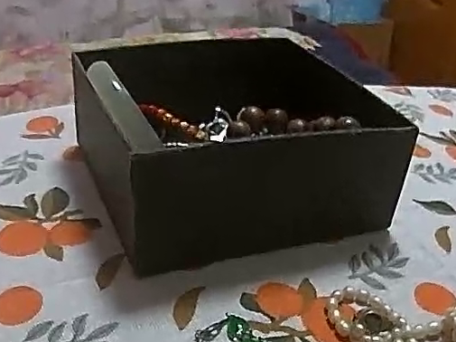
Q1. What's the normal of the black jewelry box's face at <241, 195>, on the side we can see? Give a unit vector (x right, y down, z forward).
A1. (0.38, 0.49, -0.78)

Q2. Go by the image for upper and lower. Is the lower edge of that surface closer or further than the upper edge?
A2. Further.

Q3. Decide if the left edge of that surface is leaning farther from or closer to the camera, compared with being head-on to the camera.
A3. Closer to the camera.

